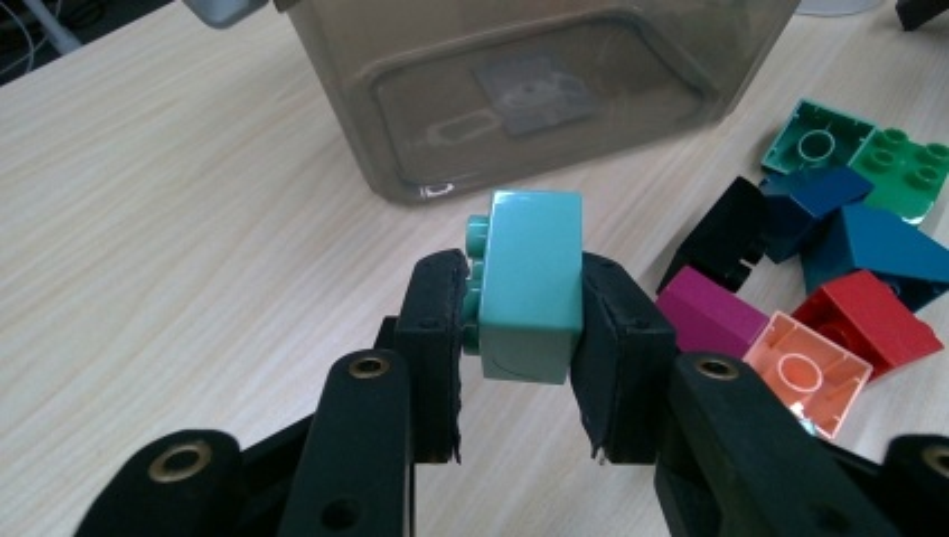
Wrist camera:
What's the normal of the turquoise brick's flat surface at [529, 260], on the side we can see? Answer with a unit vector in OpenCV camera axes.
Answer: (-0.04, -0.56, -0.83)
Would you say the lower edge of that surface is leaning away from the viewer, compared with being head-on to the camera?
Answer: No.
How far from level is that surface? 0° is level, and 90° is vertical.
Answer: 1°.
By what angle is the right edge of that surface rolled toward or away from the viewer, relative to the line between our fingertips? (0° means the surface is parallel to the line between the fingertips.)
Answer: 2° toward the viewer.
